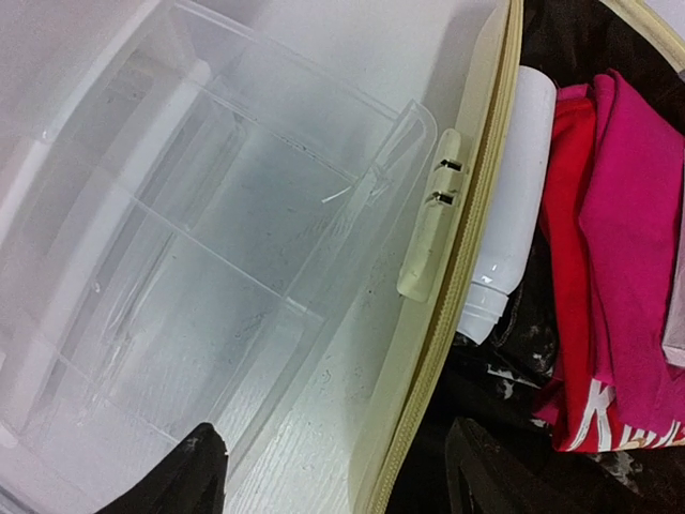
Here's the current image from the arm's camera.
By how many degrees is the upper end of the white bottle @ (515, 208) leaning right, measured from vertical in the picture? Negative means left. 13
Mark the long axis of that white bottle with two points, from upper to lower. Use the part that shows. (540, 70) and (476, 342)
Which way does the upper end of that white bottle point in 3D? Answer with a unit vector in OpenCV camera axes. [0.33, -0.94, 0.06]
